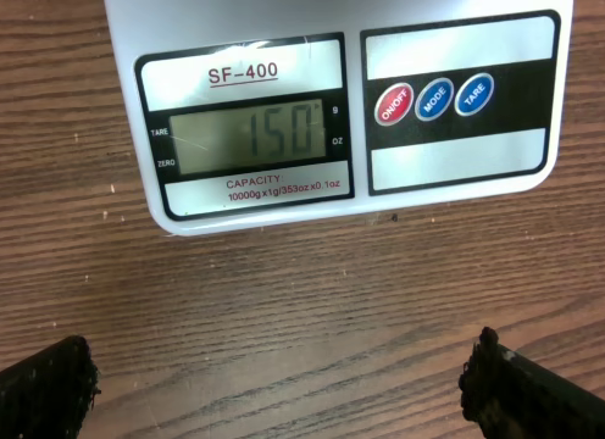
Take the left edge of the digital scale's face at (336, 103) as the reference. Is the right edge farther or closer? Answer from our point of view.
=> farther
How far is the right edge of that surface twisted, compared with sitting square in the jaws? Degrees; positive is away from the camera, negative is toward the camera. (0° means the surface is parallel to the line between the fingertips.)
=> 5
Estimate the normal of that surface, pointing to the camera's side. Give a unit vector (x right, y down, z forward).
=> (0.11, 0.30, -0.95)
